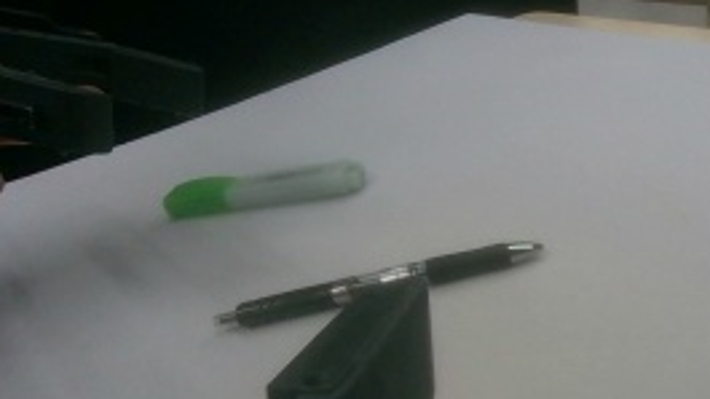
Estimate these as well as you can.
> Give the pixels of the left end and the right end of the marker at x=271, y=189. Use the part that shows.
x=163, y=204 and x=366, y=177
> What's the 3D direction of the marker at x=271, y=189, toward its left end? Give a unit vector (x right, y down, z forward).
x=-0.93, y=0.14, z=0.35
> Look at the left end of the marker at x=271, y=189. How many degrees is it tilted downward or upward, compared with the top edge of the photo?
Down by 8°.
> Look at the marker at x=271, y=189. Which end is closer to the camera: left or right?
Right.
